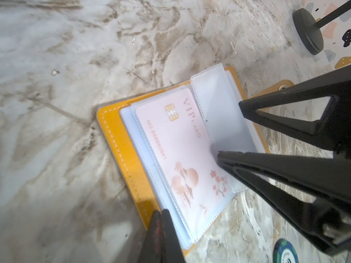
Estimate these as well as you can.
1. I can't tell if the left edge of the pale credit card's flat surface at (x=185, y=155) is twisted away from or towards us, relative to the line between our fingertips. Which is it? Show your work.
Normal (right, down, forward): [0.57, -0.22, -0.79]
Line between the fingertips: [0.99, 0.00, 0.11]
Result: towards
